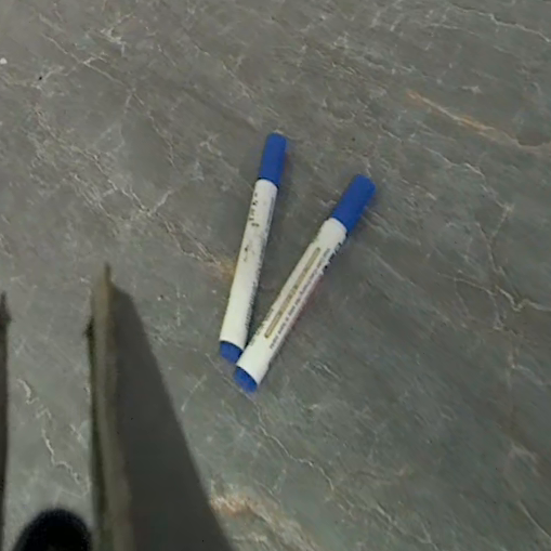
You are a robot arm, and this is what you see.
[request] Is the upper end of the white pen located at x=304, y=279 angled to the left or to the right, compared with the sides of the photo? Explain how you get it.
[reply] Ends: upper x=368, y=178; lower x=238, y=385
Result: Right
